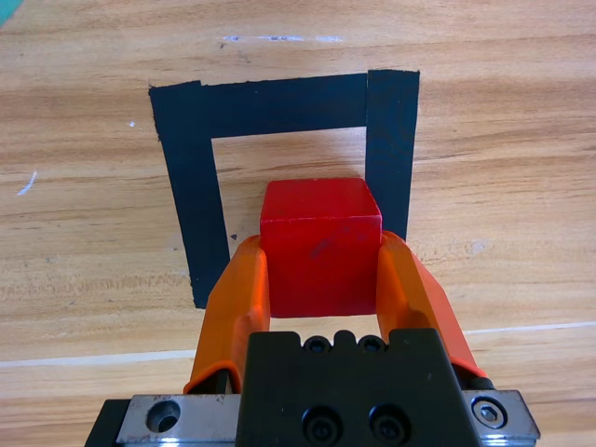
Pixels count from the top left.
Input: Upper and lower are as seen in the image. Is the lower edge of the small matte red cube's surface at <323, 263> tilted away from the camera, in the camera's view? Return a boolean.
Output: true
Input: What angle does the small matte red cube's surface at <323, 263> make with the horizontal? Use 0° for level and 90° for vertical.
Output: 3°
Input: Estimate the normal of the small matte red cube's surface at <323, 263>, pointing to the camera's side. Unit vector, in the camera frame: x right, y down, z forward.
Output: (0.00, 0.40, -0.92)
